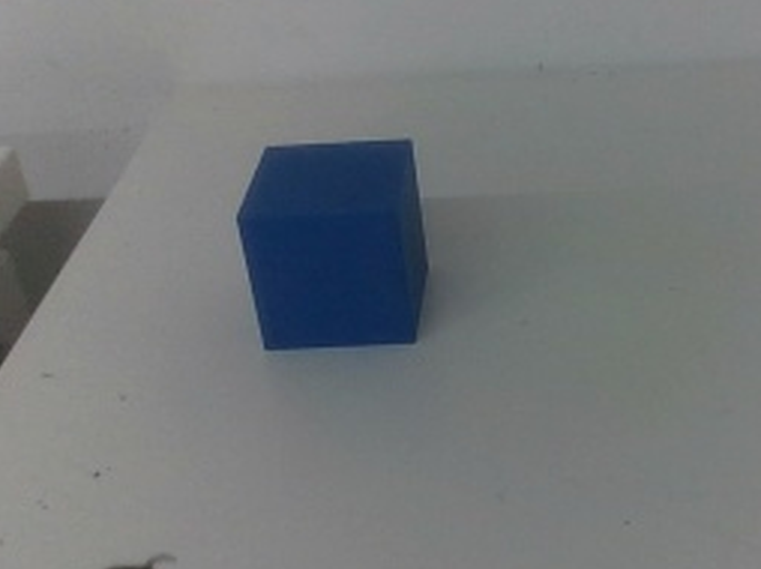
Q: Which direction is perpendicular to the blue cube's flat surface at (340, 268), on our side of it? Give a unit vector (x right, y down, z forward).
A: [-0.06, 0.61, -0.79]
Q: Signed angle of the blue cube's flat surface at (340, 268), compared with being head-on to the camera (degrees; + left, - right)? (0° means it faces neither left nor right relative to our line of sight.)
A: 6
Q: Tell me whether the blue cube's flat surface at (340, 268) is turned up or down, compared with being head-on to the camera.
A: Down
